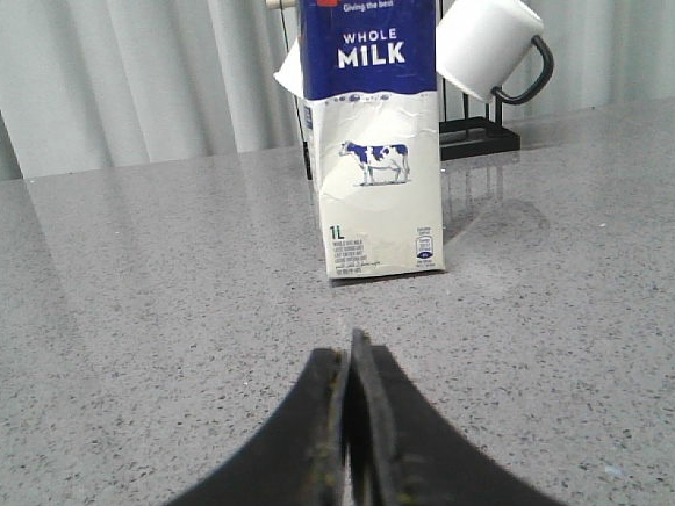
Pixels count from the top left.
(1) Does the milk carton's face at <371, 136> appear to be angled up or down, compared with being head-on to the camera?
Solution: Down.
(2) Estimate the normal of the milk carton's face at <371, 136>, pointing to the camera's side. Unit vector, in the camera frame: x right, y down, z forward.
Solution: (-0.03, 0.35, -0.94)
